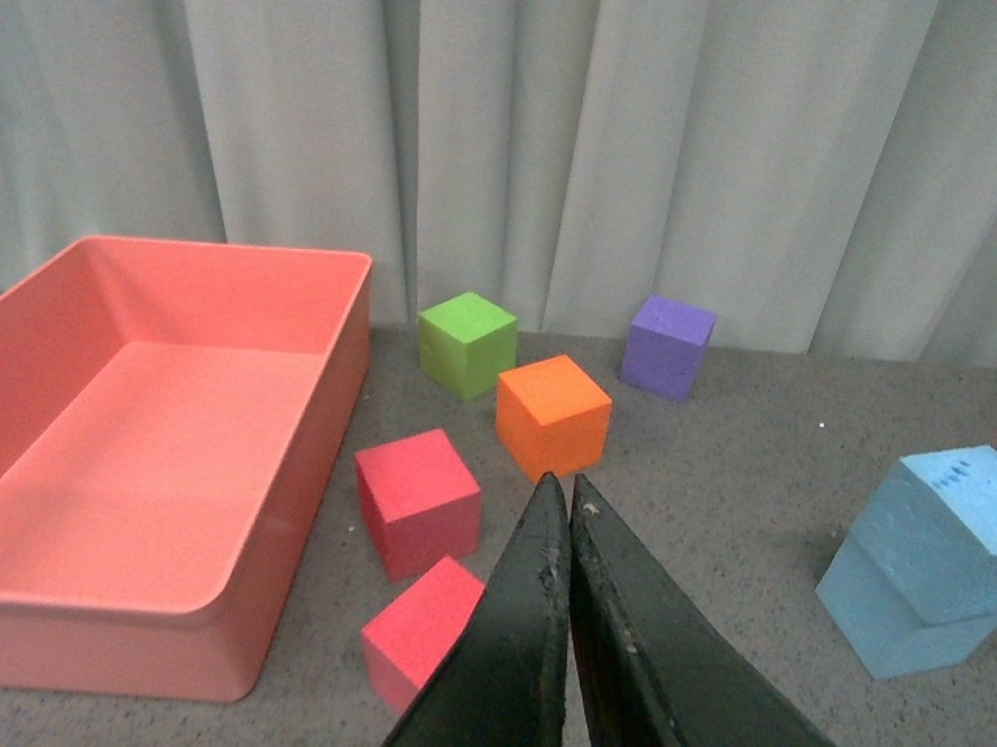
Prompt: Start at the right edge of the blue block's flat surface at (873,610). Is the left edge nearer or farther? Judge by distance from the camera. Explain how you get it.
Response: Normal (right, down, forward): [-0.98, 0.06, -0.17]
Result: farther

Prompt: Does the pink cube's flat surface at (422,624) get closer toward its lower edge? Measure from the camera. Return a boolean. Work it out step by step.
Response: Normal (right, down, forward): [0.04, -0.80, -0.60]
Result: true

